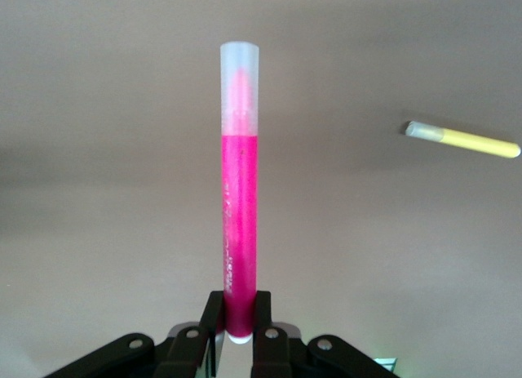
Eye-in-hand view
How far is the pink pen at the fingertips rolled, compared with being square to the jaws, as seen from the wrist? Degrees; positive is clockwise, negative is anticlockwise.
1

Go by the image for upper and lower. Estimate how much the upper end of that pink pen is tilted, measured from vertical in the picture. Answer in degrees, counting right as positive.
0

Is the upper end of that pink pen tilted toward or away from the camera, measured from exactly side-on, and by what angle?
Toward by 16°

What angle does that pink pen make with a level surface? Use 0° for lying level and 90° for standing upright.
21°

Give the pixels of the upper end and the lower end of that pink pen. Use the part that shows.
(238, 41) and (240, 343)

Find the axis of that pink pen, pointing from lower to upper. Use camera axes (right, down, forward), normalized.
x=0.01, y=-0.98, z=-0.22

